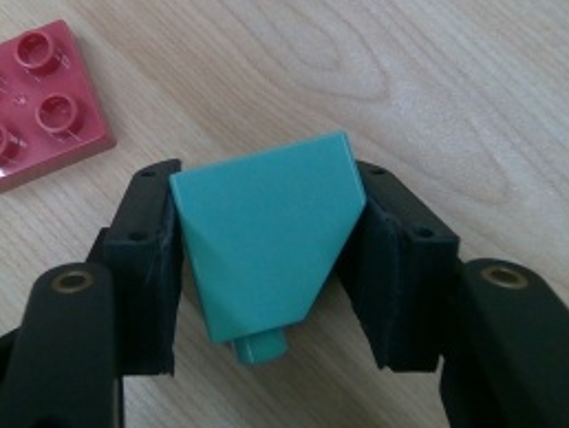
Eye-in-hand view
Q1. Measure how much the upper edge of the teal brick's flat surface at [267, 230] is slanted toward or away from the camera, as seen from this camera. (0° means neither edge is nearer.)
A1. 0 degrees

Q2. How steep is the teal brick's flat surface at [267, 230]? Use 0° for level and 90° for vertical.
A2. 6 degrees

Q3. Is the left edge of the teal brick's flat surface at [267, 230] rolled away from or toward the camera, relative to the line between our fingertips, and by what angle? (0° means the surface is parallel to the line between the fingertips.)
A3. toward by 2 degrees

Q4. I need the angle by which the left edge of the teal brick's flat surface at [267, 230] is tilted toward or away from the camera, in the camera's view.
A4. toward by 9 degrees

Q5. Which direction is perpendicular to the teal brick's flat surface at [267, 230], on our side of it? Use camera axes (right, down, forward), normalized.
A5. [0.18, -0.04, -0.98]

